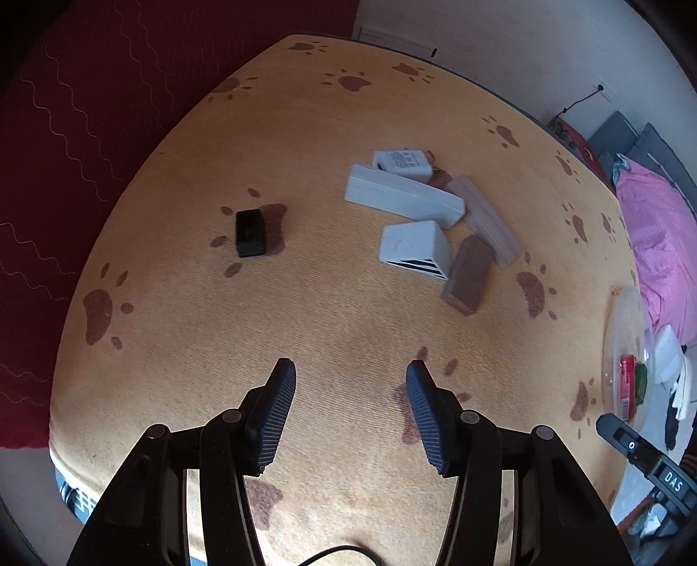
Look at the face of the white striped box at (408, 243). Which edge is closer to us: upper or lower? Lower
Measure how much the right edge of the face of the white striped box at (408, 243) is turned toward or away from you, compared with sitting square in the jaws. 36° toward
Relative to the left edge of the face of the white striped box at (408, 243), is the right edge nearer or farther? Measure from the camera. Nearer
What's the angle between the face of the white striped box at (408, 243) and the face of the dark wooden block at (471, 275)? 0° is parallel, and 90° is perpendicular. 50°
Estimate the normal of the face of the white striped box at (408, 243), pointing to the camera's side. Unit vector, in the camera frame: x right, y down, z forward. [-0.58, -0.33, -0.75]
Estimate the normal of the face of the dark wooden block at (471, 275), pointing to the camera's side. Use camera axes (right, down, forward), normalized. [0.23, -0.24, -0.94]
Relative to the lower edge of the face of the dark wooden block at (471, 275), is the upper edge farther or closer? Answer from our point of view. Farther
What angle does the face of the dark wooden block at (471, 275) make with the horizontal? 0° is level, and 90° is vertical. 5°
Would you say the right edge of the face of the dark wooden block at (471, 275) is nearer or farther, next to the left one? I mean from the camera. Farther
